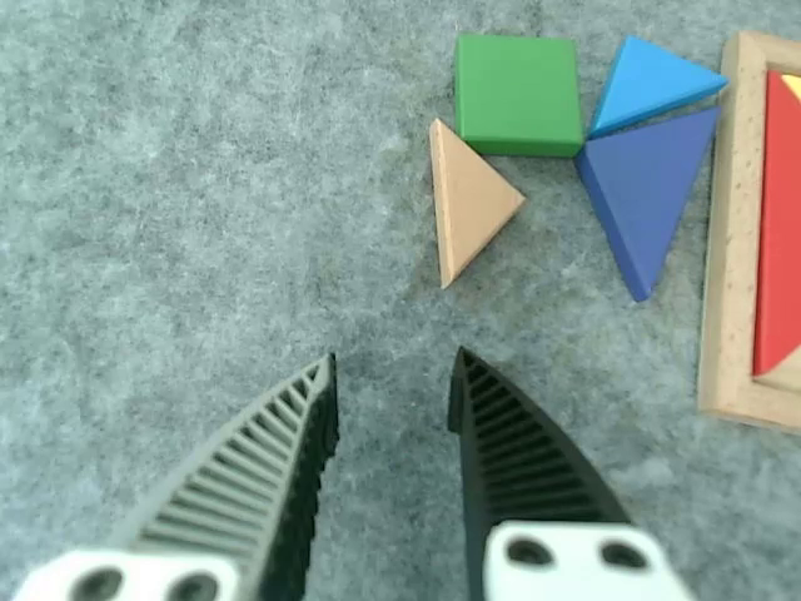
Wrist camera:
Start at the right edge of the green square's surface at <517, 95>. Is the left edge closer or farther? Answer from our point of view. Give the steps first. Normal (right, down, forward): (0.07, -0.24, -0.97)
Result: Closer.
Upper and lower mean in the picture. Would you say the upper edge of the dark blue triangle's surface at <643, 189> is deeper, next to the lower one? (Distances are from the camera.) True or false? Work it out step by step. Normal (right, down, forward): (0.09, -0.23, -0.97)
Result: True.
